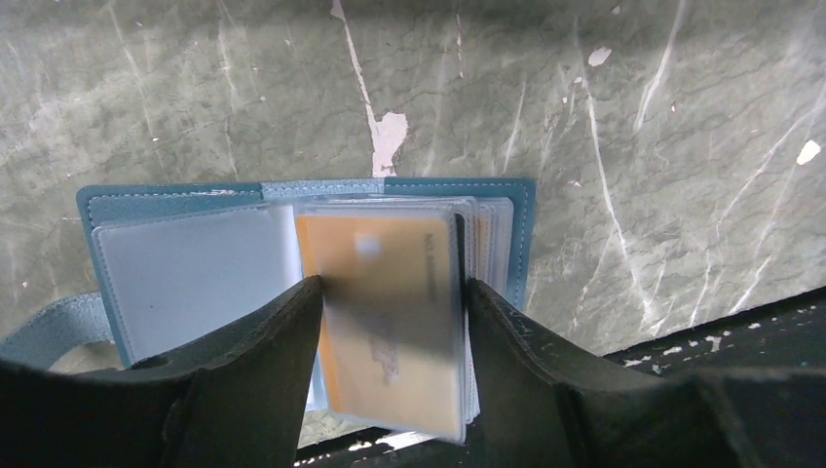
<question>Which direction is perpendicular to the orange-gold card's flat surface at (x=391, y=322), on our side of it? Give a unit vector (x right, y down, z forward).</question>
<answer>[-0.20, 0.33, -0.92]</answer>
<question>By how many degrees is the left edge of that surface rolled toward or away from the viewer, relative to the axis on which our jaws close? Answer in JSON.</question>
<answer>{"direction": "away", "degrees": 11}</answer>
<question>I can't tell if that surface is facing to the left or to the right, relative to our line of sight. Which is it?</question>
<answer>left</answer>
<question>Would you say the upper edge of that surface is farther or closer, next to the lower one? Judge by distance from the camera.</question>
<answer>closer</answer>
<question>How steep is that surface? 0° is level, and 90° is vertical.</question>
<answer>19°</answer>
